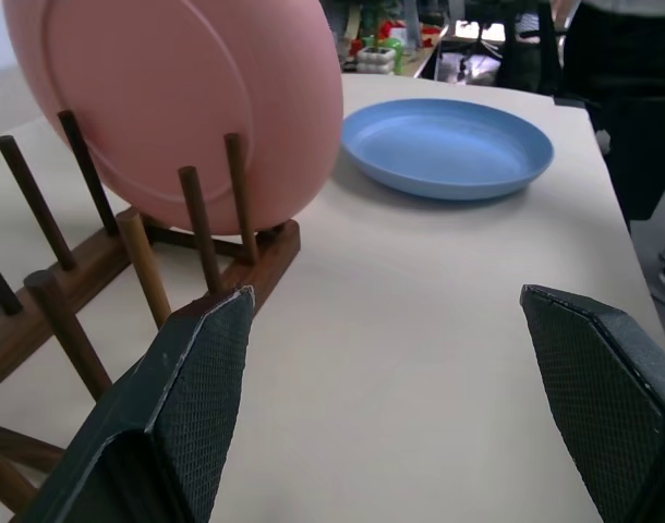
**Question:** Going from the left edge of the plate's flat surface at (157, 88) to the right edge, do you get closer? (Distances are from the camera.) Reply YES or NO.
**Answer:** YES

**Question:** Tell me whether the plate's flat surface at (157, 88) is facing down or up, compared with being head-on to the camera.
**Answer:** Down

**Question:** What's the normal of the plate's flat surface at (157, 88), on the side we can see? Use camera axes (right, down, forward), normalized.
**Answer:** (-0.32, 0.62, -0.72)

